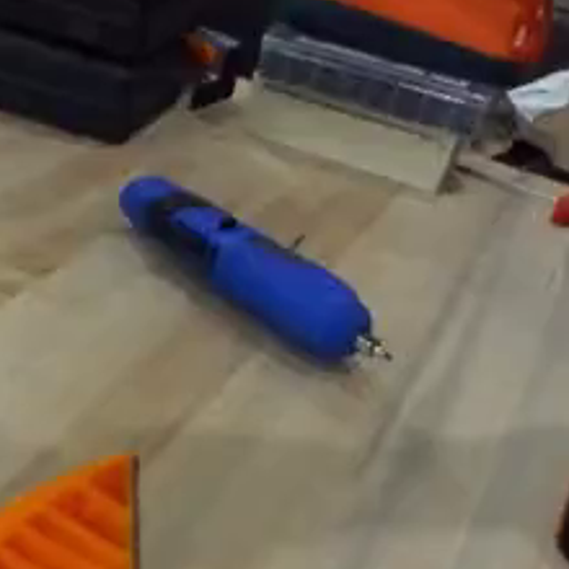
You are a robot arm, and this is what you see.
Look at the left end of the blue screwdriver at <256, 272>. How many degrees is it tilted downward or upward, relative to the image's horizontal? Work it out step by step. Ends: left <128, 181>; right <385, 363>
Result: up by 35°
